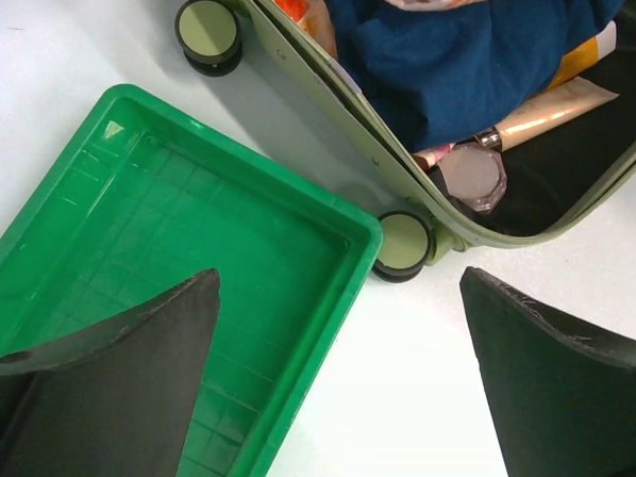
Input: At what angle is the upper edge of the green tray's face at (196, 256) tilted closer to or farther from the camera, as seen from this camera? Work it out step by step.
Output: Normal (right, down, forward): [0.08, -0.13, -0.99]
Result: farther by 5°
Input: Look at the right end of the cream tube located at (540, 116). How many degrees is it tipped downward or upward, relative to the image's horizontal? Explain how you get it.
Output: Ends: right (610, 80); left (480, 148)
Result: up by 28°
